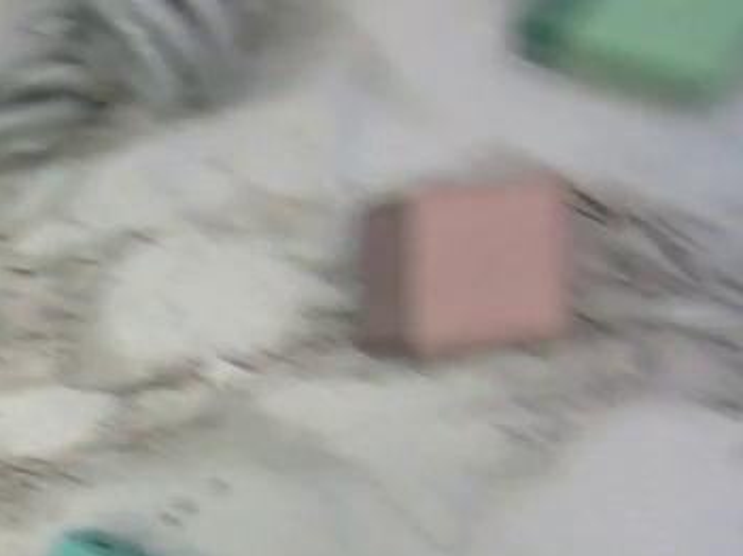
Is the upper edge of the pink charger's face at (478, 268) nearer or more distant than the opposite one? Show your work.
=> Normal (right, down, forward): (-0.07, -0.15, -0.99)
Result: More distant.
